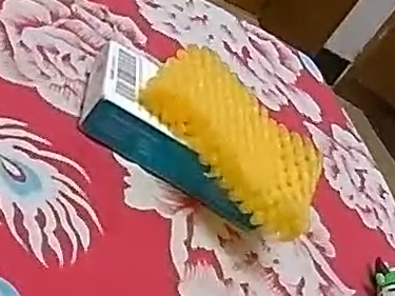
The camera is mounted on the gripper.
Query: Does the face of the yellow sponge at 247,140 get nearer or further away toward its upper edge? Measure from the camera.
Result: Further away.
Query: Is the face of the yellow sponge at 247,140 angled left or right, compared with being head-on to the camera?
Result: Right.
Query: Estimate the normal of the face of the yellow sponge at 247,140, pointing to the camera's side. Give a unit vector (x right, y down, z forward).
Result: (0.59, -0.59, -0.55)
